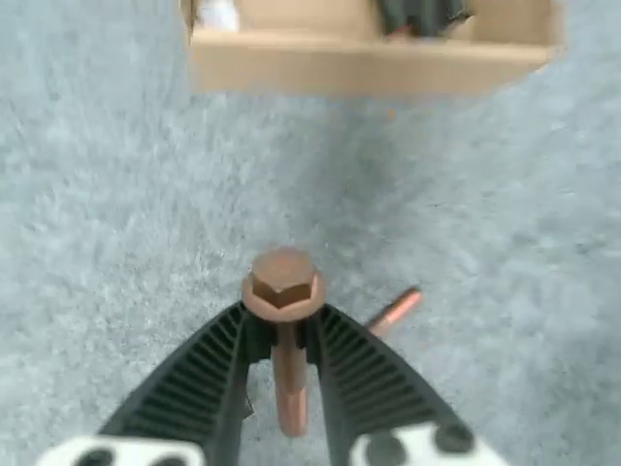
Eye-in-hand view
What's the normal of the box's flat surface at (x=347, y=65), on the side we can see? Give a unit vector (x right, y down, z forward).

[0.05, 1.00, 0.02]

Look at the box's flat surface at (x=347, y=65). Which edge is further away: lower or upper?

Lower

